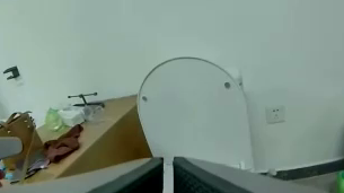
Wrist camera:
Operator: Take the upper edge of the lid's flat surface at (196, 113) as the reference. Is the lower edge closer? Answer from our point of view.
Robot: No.
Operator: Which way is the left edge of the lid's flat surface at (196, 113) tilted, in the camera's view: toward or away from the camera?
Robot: Away.
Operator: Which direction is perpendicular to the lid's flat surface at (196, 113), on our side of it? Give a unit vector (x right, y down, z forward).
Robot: [-0.33, 0.33, -0.88]
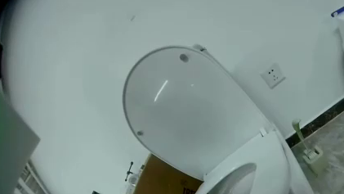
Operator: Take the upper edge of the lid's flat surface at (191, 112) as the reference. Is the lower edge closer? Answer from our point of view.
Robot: No.
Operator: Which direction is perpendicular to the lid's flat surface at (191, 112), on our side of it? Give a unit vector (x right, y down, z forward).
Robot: [-0.39, 0.26, -0.89]
